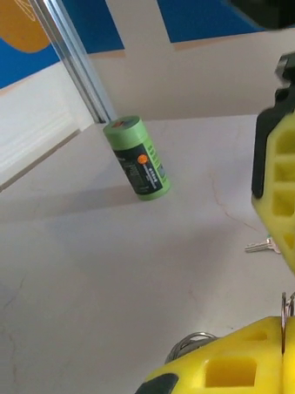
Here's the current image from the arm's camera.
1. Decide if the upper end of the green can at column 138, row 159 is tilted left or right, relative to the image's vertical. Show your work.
Ends: upper column 118, row 119; lower column 157, row 197
Result: Left
